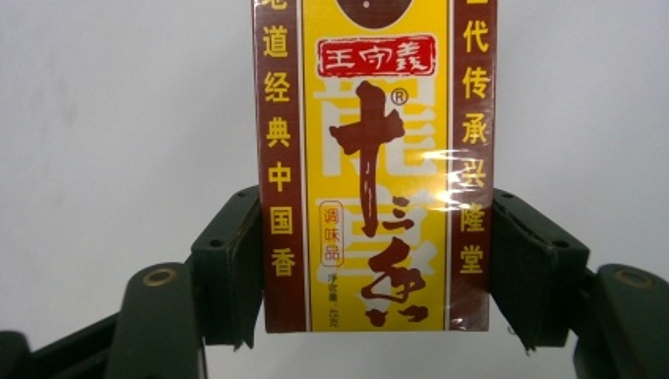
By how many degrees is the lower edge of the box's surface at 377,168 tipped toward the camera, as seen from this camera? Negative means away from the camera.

-5

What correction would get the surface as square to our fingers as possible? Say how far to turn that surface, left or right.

Turn it right by 2 degrees

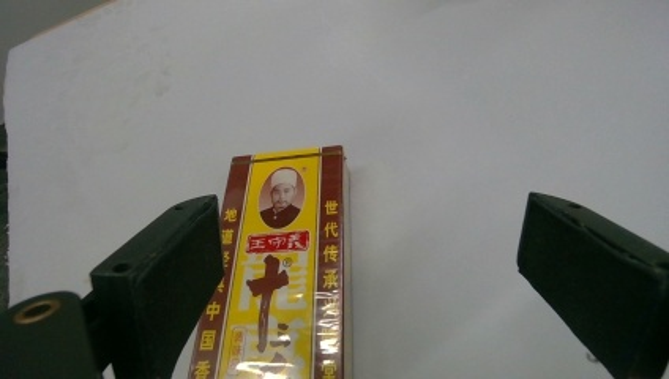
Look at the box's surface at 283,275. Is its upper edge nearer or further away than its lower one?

Further away

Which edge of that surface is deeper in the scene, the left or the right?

Left

